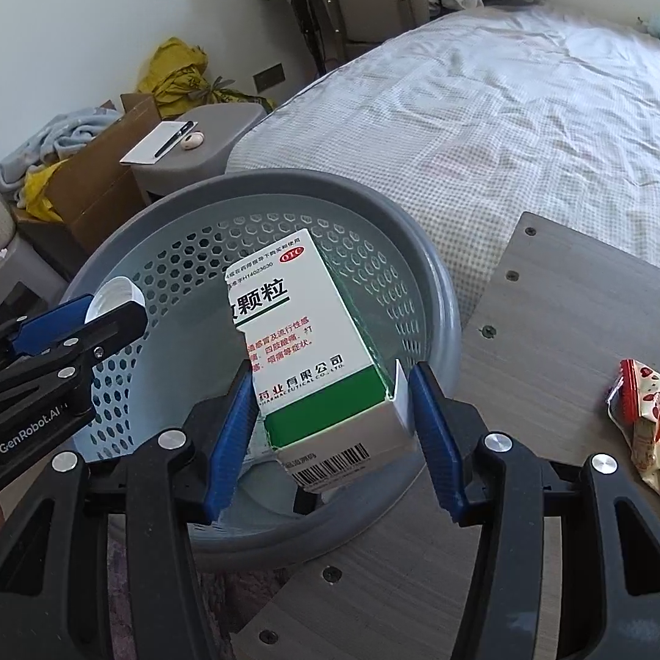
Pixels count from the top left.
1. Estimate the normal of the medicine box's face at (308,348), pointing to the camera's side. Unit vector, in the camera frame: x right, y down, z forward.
[-0.31, -0.50, -0.81]
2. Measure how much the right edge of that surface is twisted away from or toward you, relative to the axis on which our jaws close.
toward by 18°
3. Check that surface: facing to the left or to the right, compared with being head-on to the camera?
left
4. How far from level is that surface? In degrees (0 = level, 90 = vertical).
7°
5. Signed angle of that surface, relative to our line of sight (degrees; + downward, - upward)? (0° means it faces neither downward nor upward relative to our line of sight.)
-30
